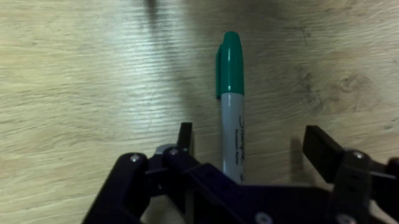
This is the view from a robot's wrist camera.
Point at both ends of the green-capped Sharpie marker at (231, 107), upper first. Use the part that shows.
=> (228, 31) and (234, 183)
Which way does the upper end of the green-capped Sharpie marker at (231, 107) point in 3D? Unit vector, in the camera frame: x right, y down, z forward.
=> [-0.01, -0.98, 0.20]
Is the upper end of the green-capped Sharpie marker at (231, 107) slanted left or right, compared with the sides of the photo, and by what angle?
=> Left by 2°.
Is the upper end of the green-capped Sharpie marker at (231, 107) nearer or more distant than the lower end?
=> More distant.
